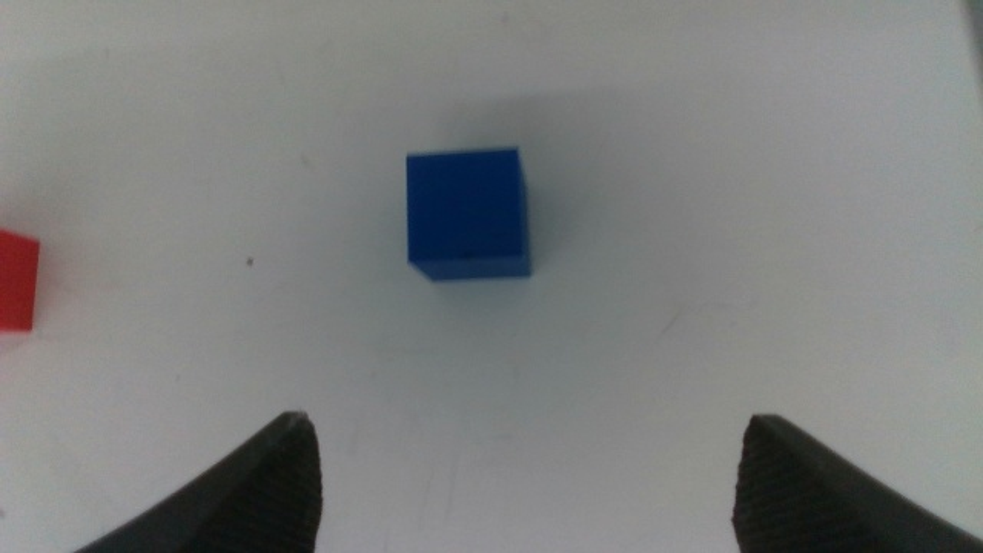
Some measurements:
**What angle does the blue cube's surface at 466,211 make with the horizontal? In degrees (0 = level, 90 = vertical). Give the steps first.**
Normal (right, down, forward): (-0.12, -0.22, -0.97)
Up: (-0.11, -0.21, -0.97)
Result: 1°

